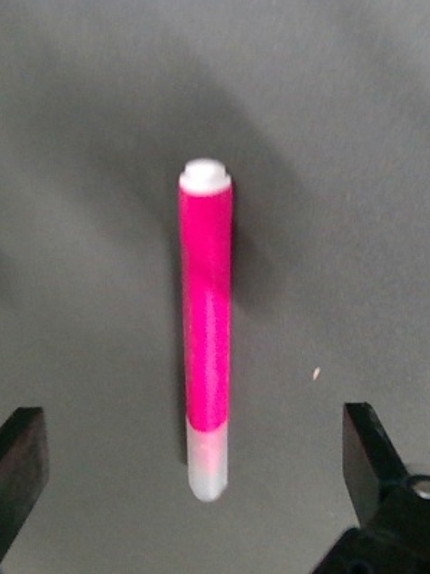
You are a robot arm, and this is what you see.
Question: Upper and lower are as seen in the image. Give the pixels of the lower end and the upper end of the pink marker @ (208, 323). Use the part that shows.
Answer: (205, 501) and (211, 160)

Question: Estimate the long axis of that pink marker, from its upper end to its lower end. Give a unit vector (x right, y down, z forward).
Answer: (-0.02, 0.85, 0.53)

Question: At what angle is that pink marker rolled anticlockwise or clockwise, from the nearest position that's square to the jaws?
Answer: 3 deg clockwise

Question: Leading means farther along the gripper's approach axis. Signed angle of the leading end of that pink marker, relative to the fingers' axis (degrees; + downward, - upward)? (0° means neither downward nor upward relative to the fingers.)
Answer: 68

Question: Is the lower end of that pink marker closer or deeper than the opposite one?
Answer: Deeper

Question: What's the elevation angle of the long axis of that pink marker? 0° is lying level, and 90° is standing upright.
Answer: 1 deg

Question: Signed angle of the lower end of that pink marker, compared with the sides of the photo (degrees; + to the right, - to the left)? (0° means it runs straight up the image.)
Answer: -1

